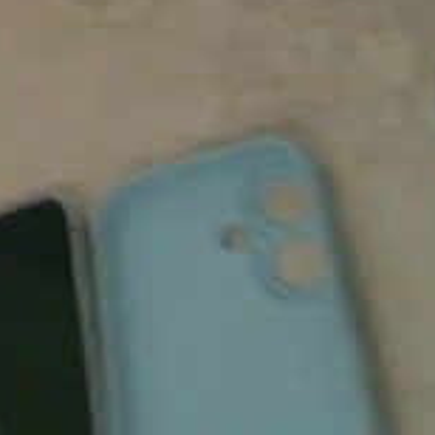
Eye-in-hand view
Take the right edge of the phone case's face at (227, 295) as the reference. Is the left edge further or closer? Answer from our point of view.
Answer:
further
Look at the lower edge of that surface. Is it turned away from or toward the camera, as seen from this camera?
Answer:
toward
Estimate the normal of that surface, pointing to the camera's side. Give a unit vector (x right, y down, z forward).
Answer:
x=-0.49, y=-0.32, z=-0.81
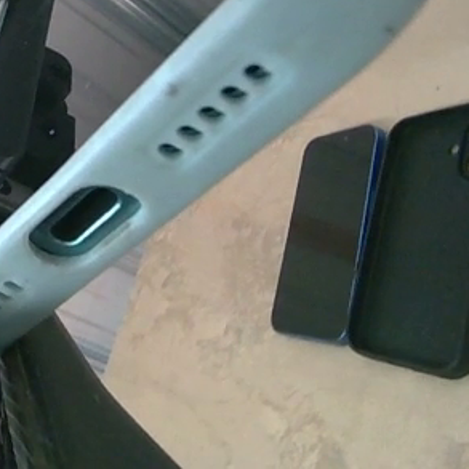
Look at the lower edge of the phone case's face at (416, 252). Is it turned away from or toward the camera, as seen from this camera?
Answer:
toward
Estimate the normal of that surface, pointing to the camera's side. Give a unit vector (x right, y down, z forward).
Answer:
x=-0.79, y=-0.34, z=-0.51
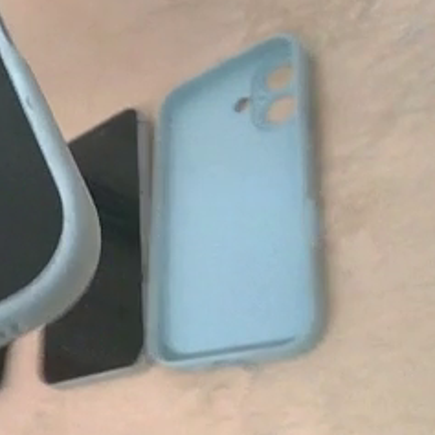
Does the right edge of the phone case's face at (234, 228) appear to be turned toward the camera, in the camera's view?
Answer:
yes
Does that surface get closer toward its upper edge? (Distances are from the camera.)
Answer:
no
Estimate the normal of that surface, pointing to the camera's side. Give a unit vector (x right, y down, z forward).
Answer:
x=-0.54, y=-0.39, z=-0.75
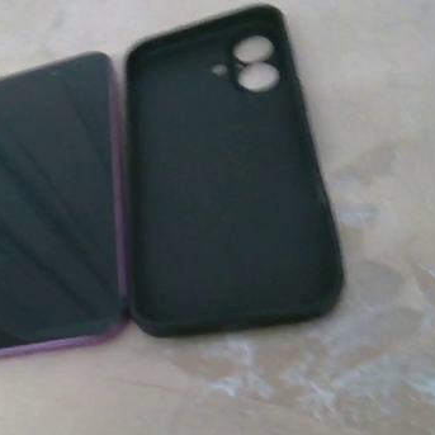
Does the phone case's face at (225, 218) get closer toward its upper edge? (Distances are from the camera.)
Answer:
no
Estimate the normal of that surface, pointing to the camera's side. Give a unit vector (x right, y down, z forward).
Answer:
x=-0.09, y=-0.61, z=-0.78
